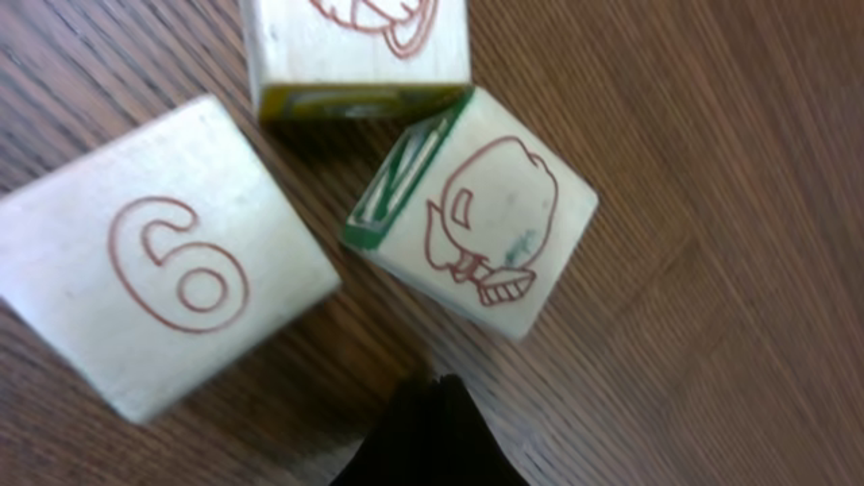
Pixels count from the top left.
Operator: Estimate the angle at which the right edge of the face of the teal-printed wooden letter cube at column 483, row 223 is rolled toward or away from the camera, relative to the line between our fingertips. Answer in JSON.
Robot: {"direction": "away", "degrees": 22}
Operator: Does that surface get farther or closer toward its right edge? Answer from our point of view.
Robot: Farther.
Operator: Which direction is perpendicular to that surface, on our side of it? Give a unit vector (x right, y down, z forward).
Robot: x=0.38, y=0.10, z=-0.92
